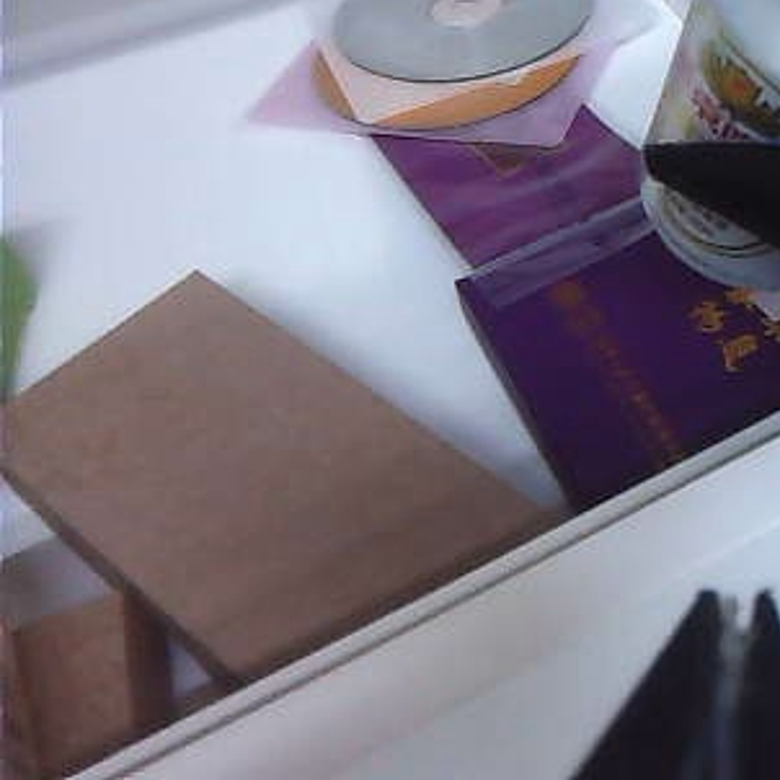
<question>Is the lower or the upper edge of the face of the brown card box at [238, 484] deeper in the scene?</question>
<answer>upper</answer>
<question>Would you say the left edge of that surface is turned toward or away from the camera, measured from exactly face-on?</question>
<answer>away</answer>
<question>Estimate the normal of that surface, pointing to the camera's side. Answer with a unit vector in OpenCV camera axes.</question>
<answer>x=-0.24, y=-0.59, z=-0.77</answer>
